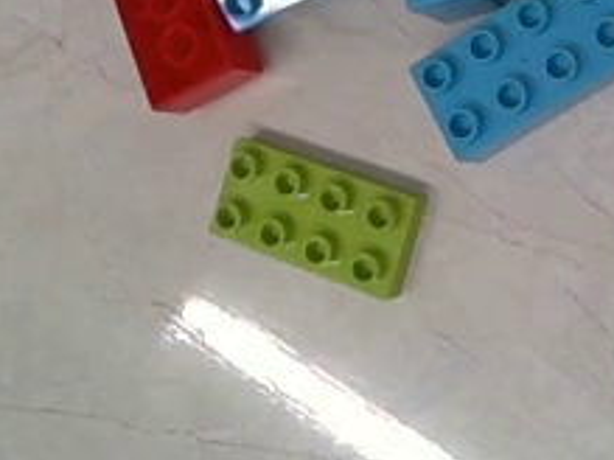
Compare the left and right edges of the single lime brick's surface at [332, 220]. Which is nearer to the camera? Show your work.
Normal (right, down, forward): (-0.44, 0.01, -0.90)
Result: Right.

